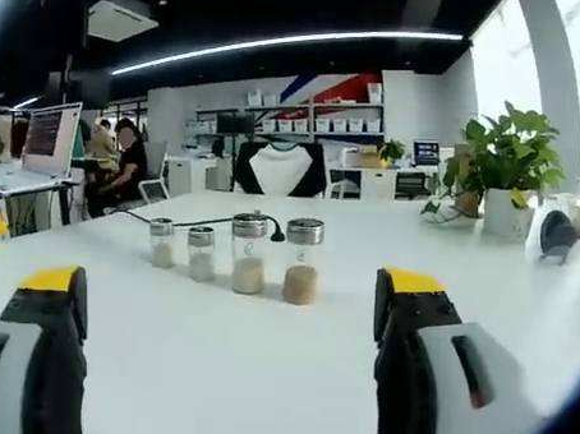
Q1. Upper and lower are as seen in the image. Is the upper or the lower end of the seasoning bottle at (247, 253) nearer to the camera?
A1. Upper.

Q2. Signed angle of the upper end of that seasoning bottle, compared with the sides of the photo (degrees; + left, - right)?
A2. 0

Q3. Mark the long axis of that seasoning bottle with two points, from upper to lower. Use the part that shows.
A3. (247, 212) and (247, 294)

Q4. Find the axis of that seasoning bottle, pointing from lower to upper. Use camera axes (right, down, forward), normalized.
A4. [0.02, -0.97, -0.25]

